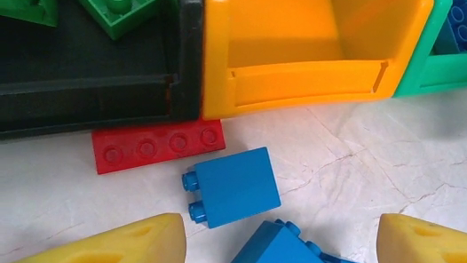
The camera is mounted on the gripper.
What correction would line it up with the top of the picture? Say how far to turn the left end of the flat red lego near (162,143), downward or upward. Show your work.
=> Ends: left (93,153); right (224,134)
Result: Turn it 8 deg up
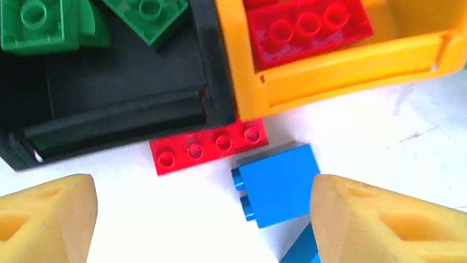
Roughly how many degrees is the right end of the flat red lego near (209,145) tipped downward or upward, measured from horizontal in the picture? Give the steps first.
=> Ends: right (265,129); left (152,160)
Result: 16 deg up
